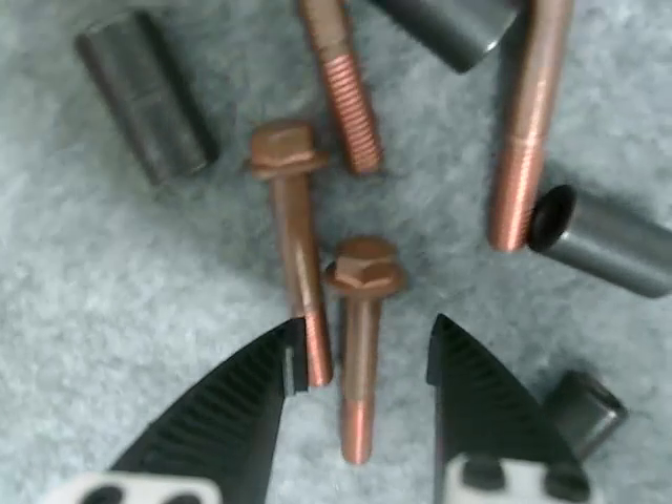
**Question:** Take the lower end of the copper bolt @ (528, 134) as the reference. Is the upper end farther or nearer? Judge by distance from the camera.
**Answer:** nearer

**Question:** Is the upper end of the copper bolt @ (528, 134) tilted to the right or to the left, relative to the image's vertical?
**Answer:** right

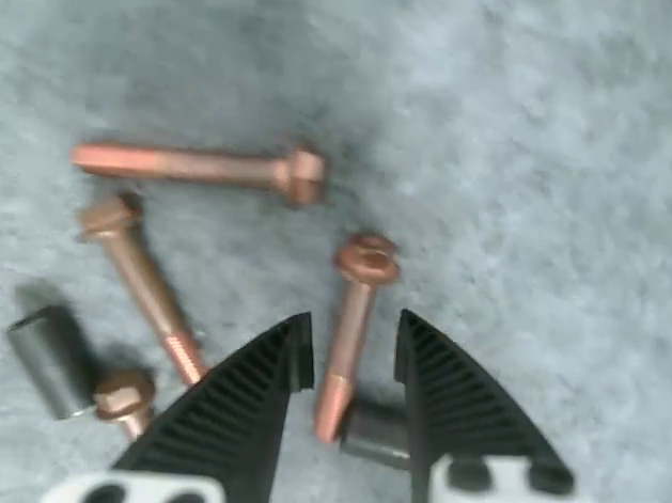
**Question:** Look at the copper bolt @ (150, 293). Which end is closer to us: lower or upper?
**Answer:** upper

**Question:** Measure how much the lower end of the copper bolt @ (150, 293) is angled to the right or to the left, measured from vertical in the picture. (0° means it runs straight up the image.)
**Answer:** 30° right

